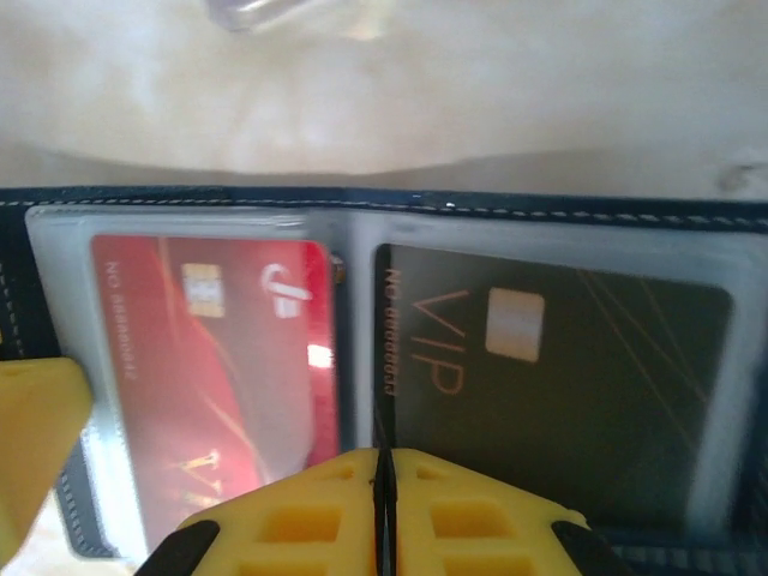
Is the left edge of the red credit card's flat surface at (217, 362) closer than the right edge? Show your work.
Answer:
Normal (right, down, forward): (-0.26, 0.27, -0.93)
Result: nope
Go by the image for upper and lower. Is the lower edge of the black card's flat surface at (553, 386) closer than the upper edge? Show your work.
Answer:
Normal (right, down, forward): (-0.22, 0.24, -0.95)
Result: nope
